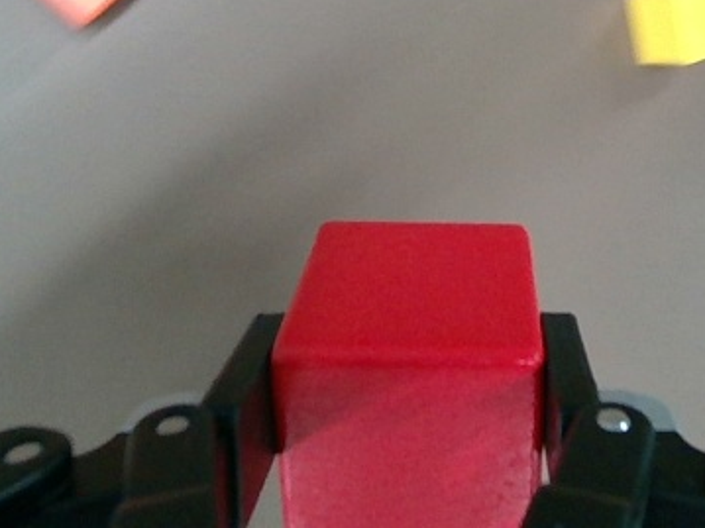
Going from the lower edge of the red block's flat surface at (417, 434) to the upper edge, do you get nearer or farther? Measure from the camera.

nearer

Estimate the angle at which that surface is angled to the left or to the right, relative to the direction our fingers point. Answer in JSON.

{"direction": "left", "degrees": 1}

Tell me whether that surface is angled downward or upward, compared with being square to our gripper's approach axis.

down

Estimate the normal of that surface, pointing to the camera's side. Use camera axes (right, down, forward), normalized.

(-0.14, 0.46, -0.88)

